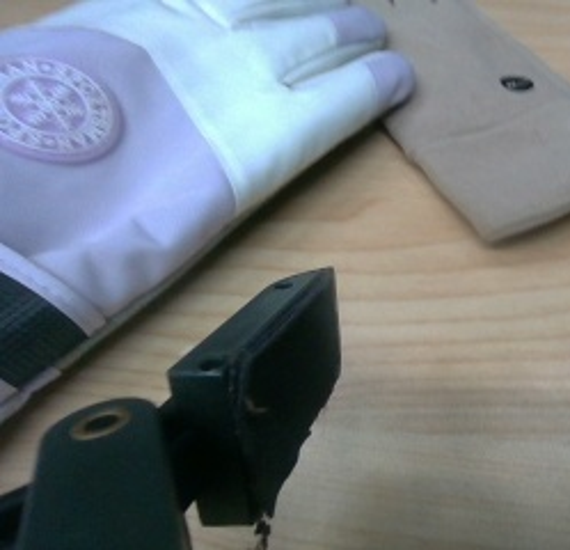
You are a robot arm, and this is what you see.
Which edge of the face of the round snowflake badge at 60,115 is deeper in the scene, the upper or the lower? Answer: Upper.
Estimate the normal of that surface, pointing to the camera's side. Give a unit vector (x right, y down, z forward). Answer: (0.21, -0.41, -0.89)
